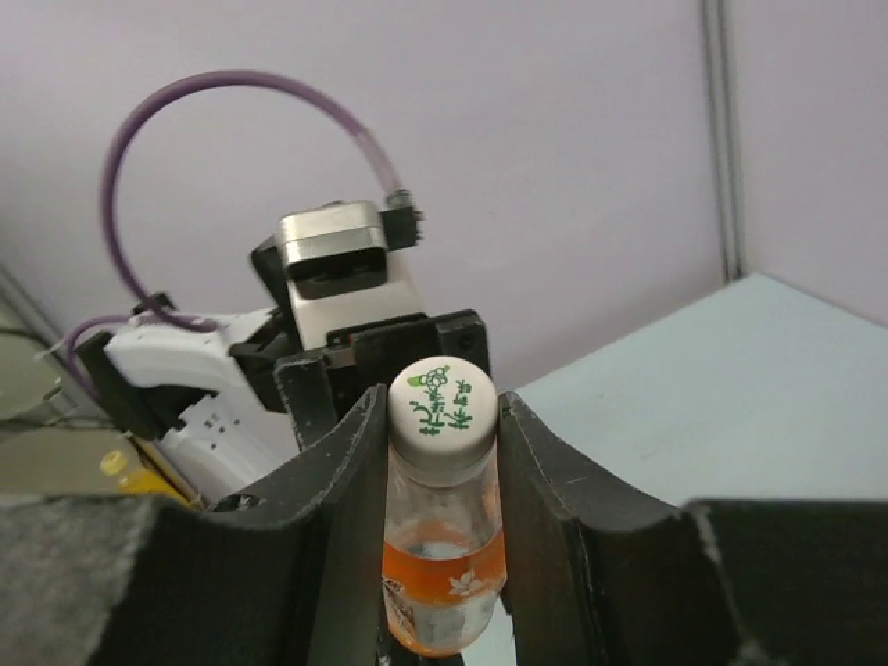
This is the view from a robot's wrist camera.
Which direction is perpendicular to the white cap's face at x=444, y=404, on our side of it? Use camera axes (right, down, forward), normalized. x=0.03, y=-0.49, z=-0.87
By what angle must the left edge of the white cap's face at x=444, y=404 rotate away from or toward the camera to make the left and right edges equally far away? Turn it 2° away from the camera
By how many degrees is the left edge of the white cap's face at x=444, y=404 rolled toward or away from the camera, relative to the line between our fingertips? 3° toward
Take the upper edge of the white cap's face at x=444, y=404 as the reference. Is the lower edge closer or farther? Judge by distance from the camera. Closer
